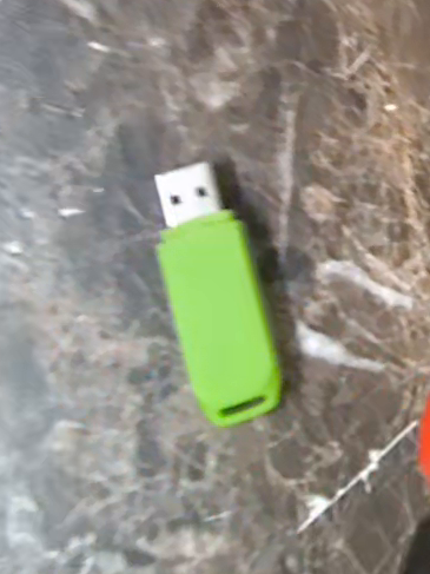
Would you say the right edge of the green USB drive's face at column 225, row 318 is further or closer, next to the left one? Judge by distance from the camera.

closer

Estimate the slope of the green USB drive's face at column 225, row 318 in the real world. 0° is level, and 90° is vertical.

0 degrees

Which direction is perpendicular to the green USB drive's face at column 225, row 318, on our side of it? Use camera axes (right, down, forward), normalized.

x=-0.23, y=0.09, z=-0.97

